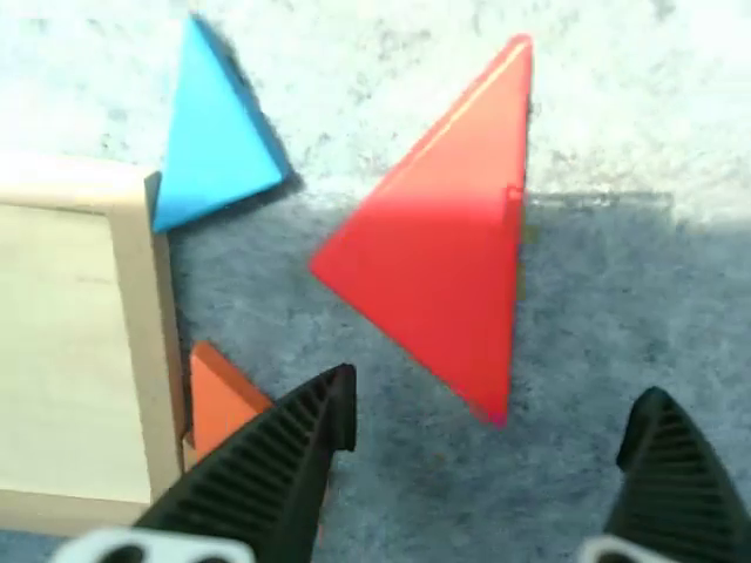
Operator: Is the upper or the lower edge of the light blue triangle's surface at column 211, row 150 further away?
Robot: the lower edge
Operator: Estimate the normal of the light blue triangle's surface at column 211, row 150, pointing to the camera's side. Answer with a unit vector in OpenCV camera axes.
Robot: x=-0.06, y=0.44, z=-0.90
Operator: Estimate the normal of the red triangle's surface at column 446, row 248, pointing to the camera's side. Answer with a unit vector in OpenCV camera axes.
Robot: x=-0.07, y=0.43, z=-0.90
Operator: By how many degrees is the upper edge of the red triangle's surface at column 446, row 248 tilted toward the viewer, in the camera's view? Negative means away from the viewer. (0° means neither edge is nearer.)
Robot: 22
